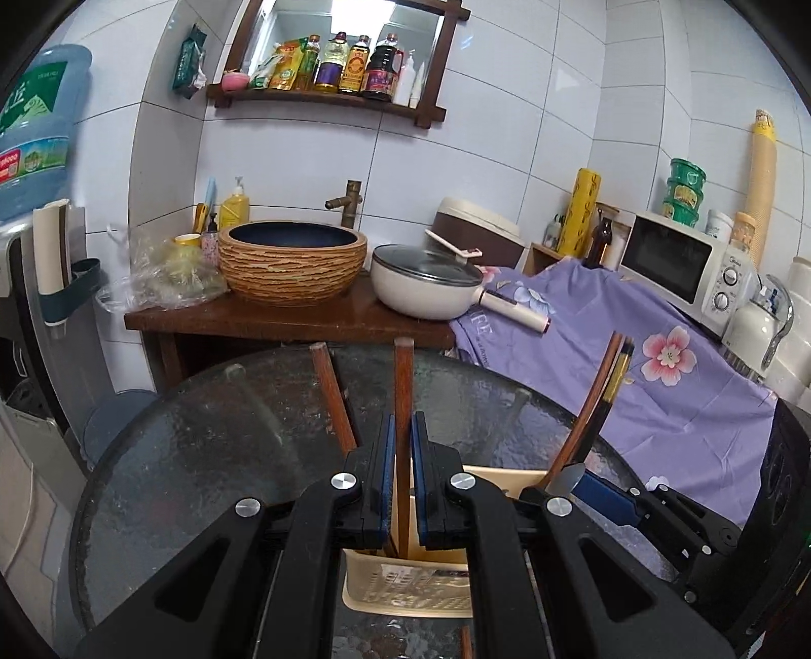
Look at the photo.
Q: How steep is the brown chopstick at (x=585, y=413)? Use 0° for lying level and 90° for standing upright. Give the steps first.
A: Ends: upper (x=618, y=332); lower (x=544, y=490)
Axis, lower to upper (right, down, forward): x=0.44, y=-0.90, z=0.03
Up: x=0.20, y=-0.87, z=-0.44
Result: 59 degrees.
